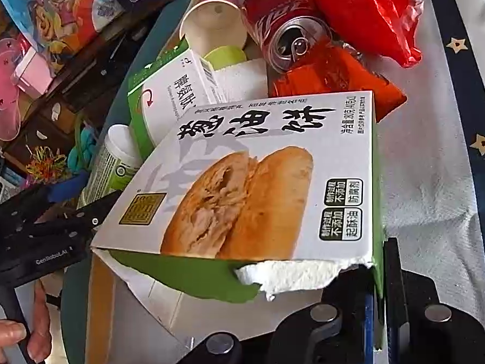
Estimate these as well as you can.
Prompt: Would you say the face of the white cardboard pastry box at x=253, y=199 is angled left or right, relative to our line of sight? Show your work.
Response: Normal (right, down, forward): x=-0.33, y=-0.71, z=-0.62
Result: left

